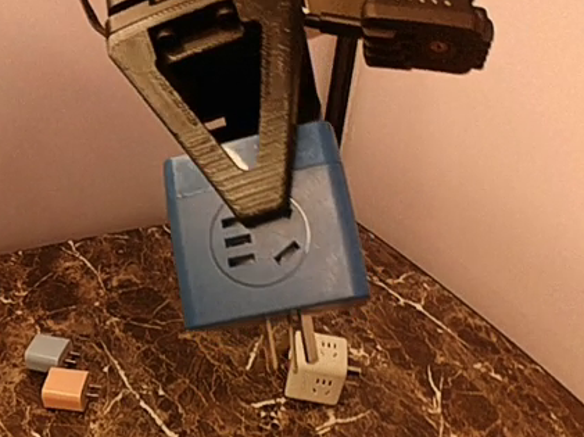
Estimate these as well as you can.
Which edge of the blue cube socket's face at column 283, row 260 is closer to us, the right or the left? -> Right.
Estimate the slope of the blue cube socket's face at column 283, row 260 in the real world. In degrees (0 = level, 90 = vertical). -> 56 degrees.
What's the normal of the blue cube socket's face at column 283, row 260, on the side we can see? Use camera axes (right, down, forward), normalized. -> x=-0.16, y=-0.21, z=-0.96
